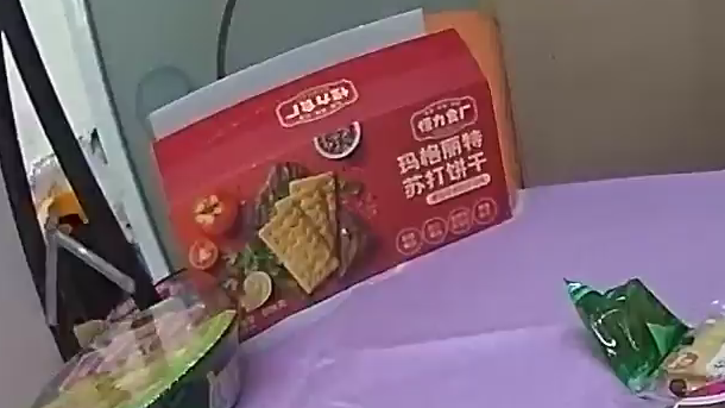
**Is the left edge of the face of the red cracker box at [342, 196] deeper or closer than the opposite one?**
closer

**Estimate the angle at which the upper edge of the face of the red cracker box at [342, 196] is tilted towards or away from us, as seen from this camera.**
8° towards us

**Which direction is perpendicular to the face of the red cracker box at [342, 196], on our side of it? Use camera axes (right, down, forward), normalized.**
x=0.23, y=0.15, z=-0.96

